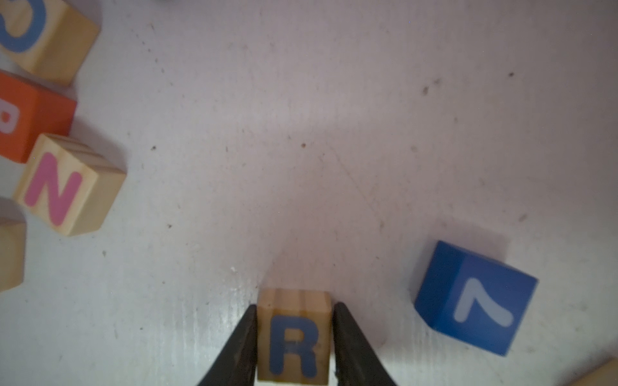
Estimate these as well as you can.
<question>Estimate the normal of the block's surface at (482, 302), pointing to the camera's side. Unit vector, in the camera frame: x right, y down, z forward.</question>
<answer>x=-0.02, y=0.08, z=-1.00</answer>
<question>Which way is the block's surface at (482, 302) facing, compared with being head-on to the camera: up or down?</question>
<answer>Down</answer>
